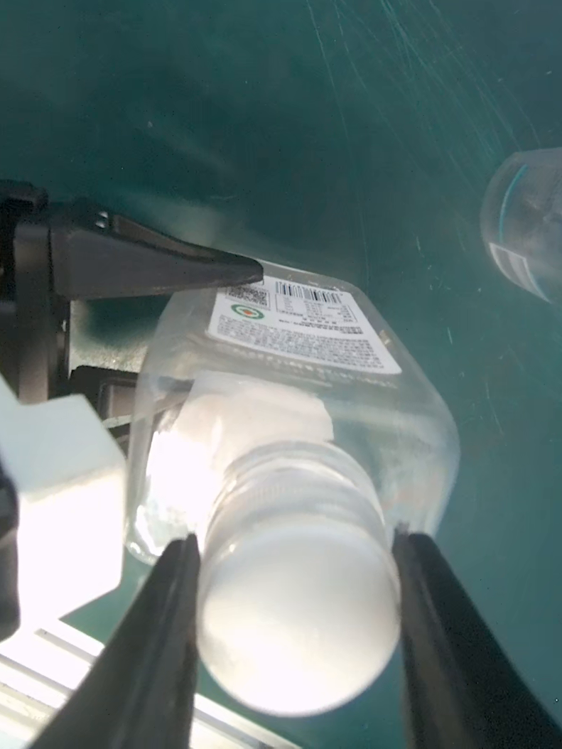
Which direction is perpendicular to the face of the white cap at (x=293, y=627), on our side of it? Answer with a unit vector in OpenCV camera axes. x=0.03, y=0.27, z=-0.96
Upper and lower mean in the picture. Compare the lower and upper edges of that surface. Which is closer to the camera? upper
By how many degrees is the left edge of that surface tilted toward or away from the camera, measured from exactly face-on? toward by 4°
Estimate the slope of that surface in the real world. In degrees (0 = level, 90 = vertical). 8°
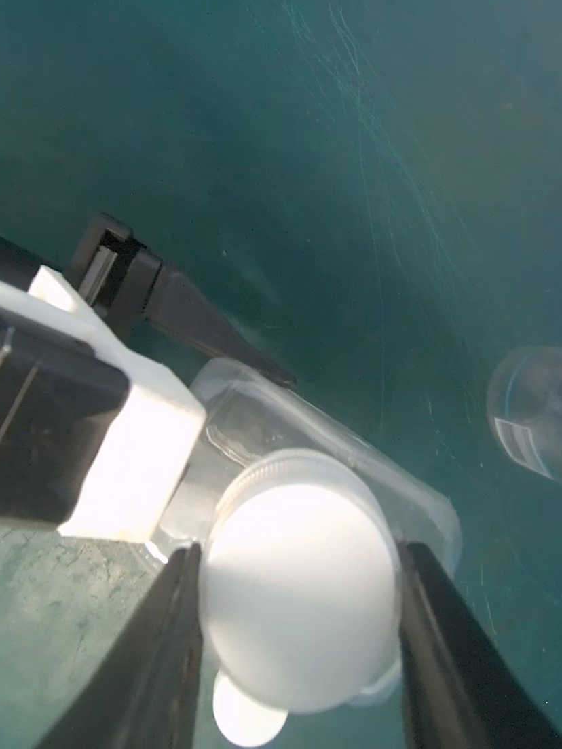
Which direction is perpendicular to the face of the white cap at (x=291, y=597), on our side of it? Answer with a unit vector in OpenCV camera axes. x=0.00, y=0.13, z=-0.99
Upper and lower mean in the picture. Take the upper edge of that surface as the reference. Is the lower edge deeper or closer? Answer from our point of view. deeper
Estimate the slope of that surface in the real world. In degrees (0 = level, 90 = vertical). 7°
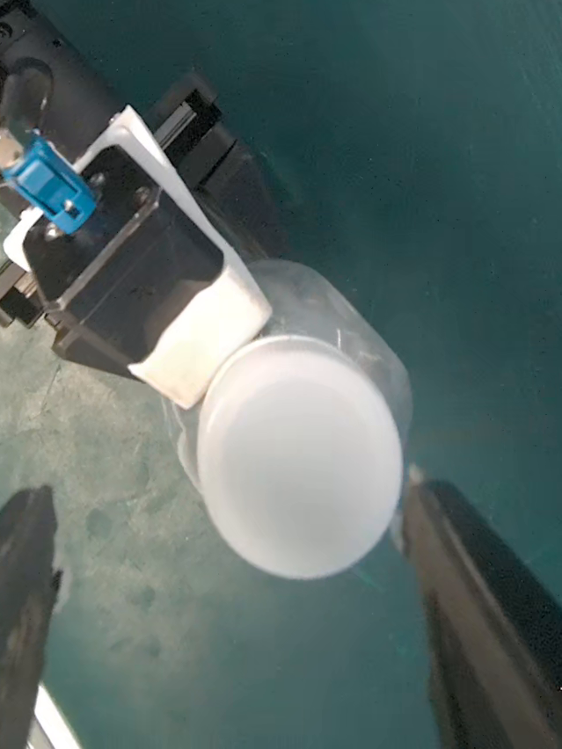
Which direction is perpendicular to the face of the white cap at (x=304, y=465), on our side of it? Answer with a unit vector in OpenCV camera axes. x=0.03, y=0.18, z=-0.98
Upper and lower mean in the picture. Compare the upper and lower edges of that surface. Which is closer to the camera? upper
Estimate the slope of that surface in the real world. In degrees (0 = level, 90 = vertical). 1°
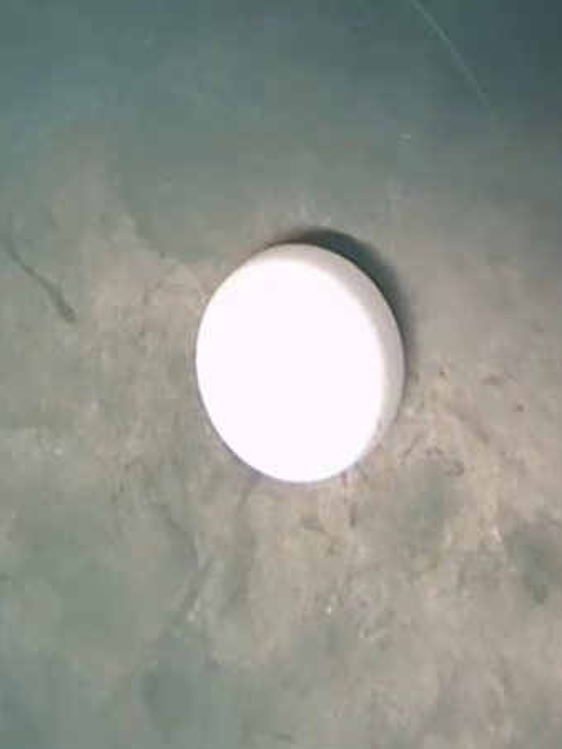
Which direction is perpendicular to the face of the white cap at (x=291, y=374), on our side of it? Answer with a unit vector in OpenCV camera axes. x=-0.37, y=0.19, z=-0.91
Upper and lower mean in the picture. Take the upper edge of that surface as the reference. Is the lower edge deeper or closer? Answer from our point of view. deeper
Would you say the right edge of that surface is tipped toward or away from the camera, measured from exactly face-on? toward
